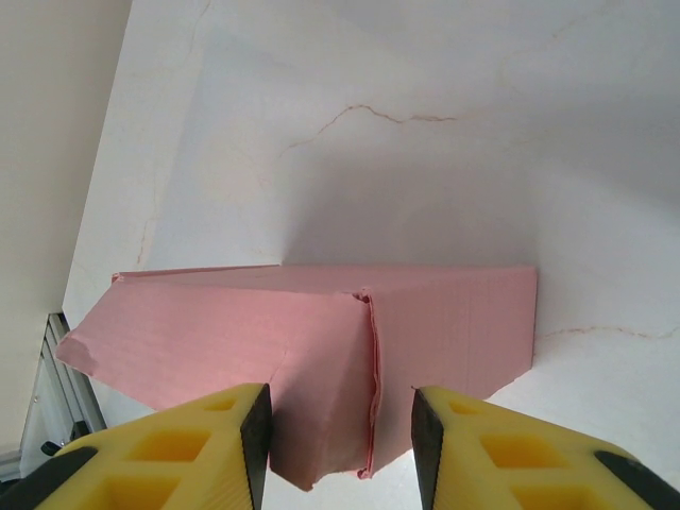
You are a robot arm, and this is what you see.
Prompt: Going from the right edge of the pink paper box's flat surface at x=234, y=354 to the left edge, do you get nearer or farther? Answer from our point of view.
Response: Farther.

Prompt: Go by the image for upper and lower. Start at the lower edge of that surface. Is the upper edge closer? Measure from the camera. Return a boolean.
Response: False

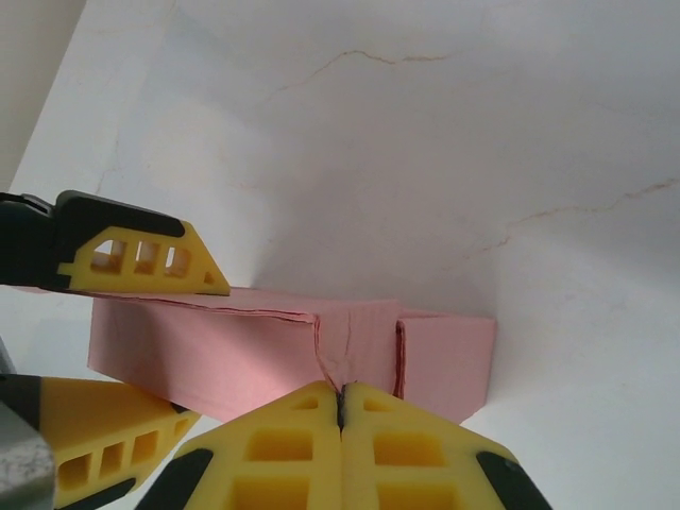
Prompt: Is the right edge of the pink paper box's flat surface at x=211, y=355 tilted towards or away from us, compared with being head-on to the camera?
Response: Towards.

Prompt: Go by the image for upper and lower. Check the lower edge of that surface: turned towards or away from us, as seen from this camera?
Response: Away.

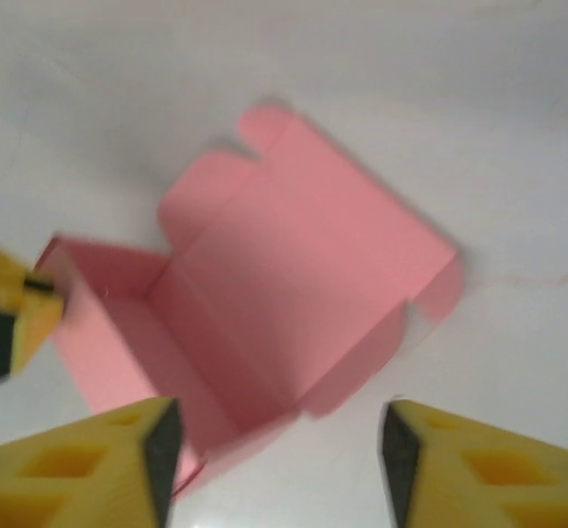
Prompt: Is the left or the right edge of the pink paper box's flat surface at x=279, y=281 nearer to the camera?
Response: Right.

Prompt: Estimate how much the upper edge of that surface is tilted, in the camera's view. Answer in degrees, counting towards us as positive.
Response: -7

